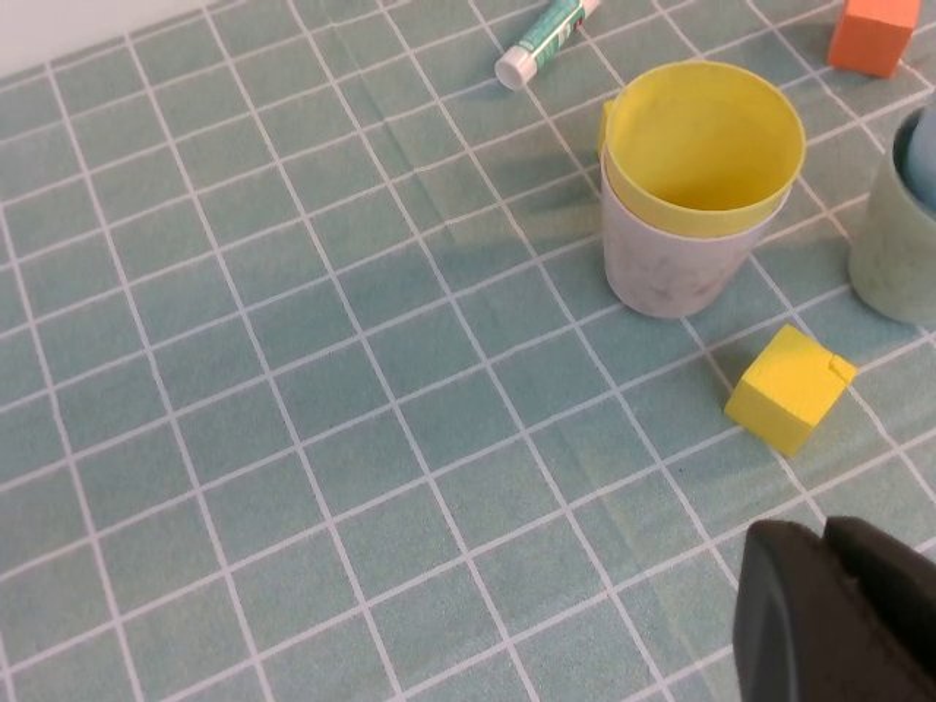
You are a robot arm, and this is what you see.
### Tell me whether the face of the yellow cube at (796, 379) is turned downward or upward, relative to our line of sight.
Up.

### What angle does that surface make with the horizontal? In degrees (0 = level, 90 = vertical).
0 degrees.

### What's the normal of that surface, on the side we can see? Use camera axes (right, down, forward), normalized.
x=-0.04, y=-0.46, z=-0.89

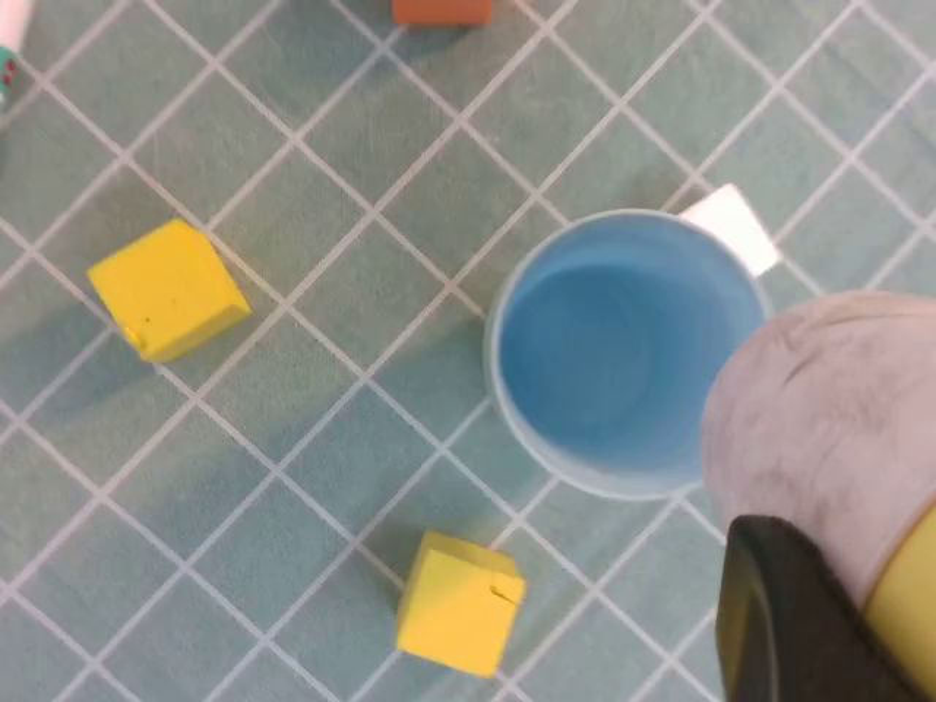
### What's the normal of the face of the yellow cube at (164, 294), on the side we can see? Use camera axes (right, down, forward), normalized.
x=0.04, y=-0.05, z=-1.00

